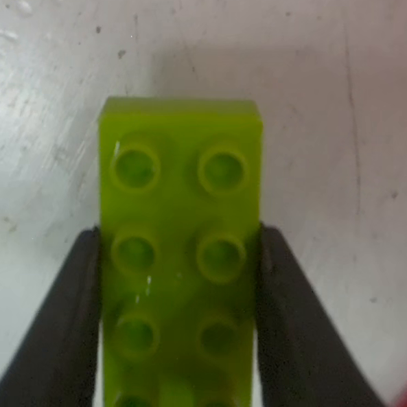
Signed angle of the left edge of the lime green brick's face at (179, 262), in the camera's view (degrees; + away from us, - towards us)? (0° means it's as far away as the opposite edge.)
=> 4
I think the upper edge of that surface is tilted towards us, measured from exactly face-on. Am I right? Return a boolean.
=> True
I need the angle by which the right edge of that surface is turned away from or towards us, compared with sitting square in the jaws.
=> 5° towards.
